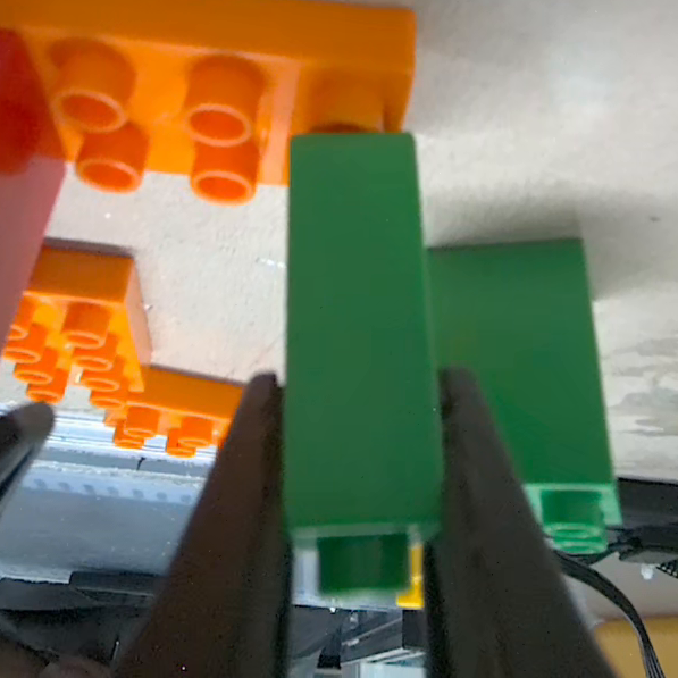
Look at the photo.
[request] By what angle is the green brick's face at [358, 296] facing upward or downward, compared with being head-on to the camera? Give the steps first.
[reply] Normal (right, down, forward): [-0.02, -0.22, -0.97]
Result: Upward by 16 degrees.
